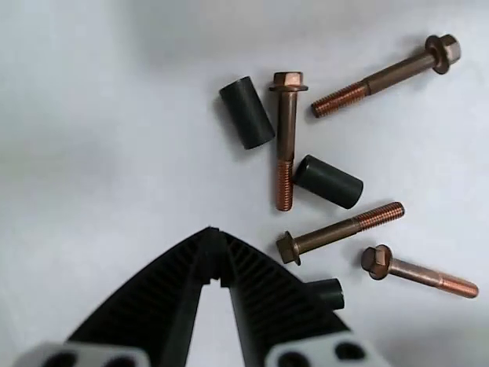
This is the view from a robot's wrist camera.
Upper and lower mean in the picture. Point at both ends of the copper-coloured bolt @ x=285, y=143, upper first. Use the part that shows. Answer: x=288, y=72 and x=283, y=211
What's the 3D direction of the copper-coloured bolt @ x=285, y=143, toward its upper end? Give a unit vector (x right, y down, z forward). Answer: (0.00, -0.96, -0.28)
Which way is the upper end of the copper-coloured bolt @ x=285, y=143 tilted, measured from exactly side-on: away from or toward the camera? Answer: Toward.
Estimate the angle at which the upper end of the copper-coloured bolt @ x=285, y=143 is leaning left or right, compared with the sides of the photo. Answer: 2° right.
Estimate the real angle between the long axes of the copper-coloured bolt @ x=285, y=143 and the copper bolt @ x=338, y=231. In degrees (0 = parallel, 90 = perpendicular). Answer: 72°.
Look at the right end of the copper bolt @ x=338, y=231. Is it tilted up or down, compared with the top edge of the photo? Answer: Up.
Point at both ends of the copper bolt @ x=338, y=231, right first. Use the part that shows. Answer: x=403, y=207 and x=279, y=253
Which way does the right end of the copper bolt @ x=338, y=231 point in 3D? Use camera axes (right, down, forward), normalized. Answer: (0.94, -0.34, 0.07)
